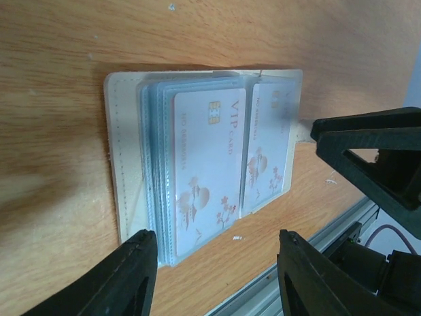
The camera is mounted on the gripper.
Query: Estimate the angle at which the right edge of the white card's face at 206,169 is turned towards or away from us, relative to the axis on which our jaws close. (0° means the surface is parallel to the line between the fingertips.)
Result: Away from us by 50 deg
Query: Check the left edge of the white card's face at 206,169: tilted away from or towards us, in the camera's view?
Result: Towards us
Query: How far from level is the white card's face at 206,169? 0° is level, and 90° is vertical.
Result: 3 deg
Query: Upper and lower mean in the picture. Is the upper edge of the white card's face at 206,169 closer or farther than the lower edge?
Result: Closer
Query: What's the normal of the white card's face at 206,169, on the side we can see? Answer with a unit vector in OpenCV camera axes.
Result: (0.74, 0.24, -0.63)
